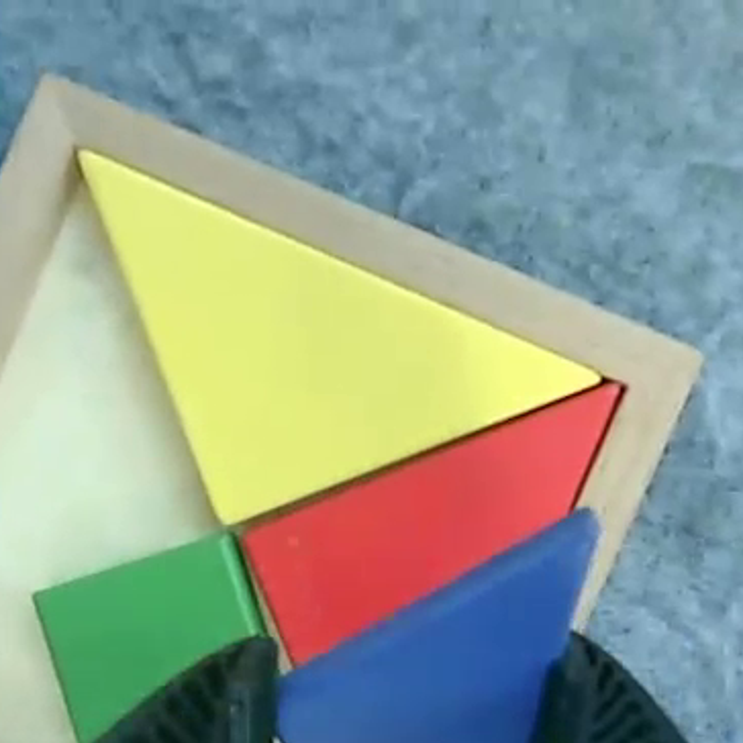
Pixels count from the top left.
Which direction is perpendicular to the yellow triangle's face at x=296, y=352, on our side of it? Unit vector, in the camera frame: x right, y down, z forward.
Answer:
[-0.05, -0.14, -0.99]
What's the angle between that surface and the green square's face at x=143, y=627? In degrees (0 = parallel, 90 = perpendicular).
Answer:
1°.
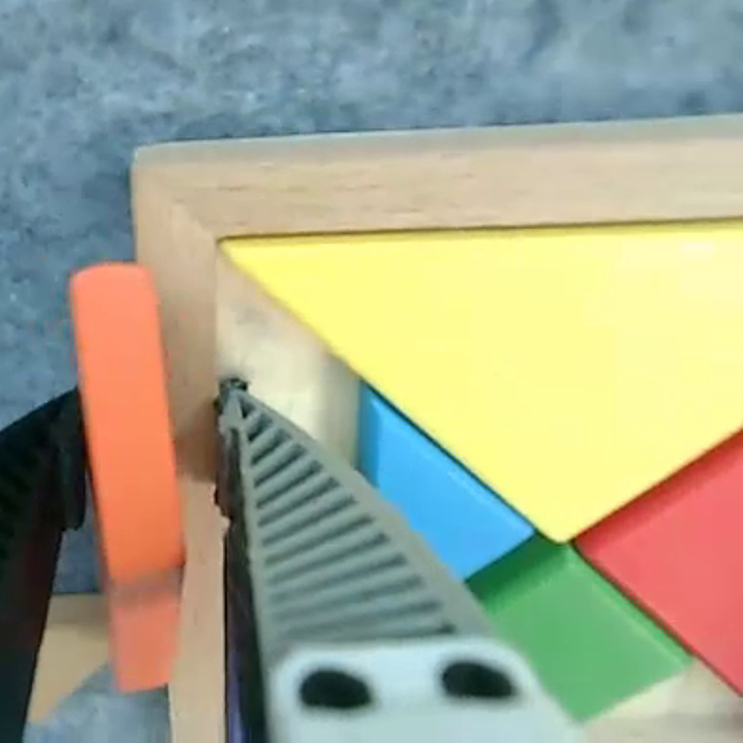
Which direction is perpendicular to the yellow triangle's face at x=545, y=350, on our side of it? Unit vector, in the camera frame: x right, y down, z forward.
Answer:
[0.17, 0.55, -0.82]
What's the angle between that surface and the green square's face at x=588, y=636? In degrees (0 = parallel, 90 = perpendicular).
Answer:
3°.
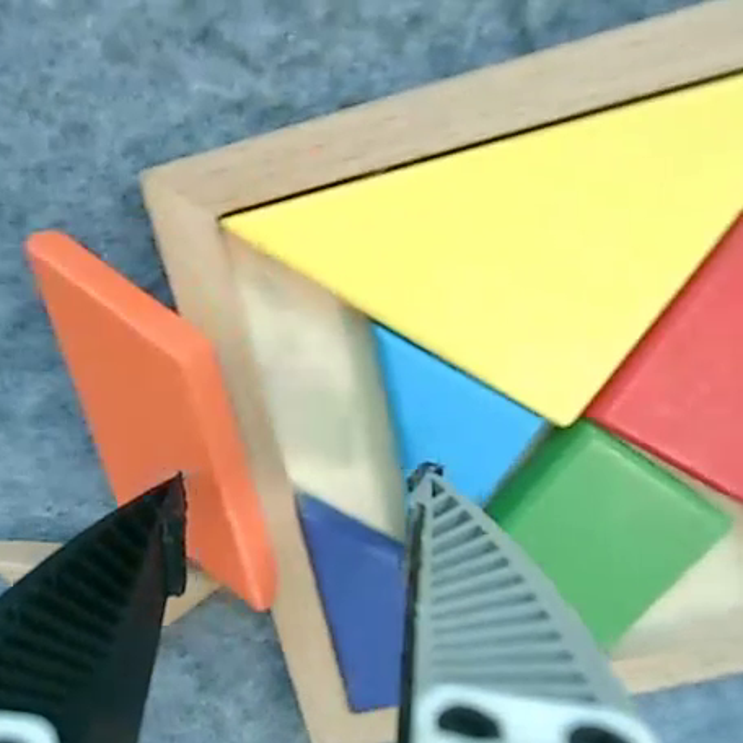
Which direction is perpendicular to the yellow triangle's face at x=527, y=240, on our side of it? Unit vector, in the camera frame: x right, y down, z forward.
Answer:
[0.16, 0.29, -0.94]
